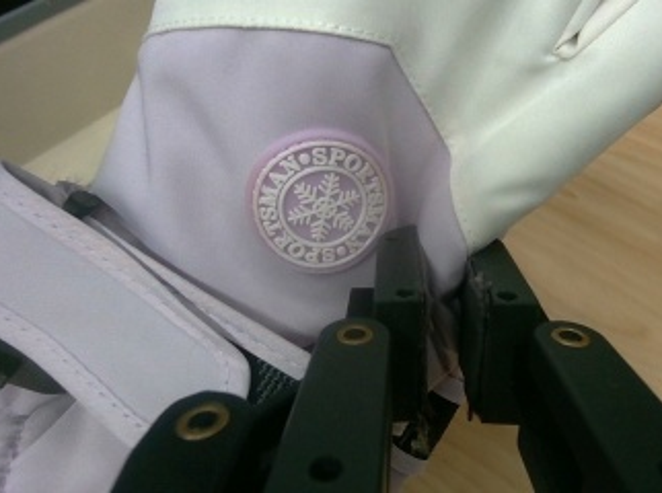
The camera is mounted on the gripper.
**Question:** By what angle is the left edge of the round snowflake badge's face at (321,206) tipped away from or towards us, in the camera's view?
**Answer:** towards by 2 deg

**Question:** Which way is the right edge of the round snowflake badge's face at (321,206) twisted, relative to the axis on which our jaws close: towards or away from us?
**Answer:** away

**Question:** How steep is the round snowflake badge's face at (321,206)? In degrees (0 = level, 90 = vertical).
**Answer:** 61 deg

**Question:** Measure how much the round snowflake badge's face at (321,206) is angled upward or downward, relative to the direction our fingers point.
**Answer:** down by 10 deg

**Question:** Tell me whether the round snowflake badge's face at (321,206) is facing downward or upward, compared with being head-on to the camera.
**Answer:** down

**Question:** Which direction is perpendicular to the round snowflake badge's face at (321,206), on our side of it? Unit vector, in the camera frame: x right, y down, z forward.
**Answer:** [0.05, 0.46, -0.89]

